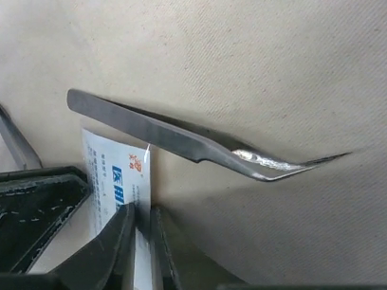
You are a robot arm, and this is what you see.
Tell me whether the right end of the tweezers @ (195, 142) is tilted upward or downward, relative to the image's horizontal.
downward
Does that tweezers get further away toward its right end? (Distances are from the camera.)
no
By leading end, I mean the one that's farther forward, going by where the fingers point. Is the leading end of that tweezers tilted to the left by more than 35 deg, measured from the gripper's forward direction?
yes
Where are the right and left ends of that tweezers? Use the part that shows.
(334, 189) and (66, 98)
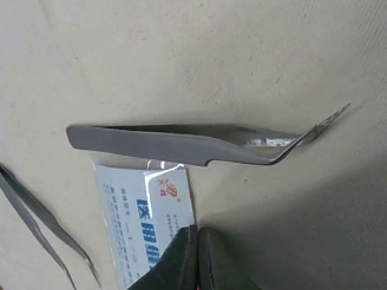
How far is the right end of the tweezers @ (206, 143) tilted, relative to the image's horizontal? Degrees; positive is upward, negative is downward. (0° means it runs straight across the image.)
0
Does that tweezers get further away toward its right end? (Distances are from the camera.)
no
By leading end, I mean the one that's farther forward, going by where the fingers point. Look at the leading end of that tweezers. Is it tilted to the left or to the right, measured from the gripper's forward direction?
to the left
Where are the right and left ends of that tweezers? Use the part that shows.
(346, 145) and (67, 142)
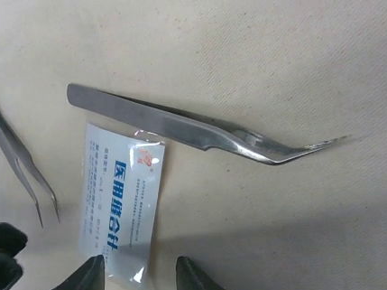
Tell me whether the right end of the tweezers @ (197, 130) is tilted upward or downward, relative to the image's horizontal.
downward
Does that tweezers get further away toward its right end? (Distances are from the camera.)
no
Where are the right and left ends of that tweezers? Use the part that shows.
(333, 170) and (66, 93)
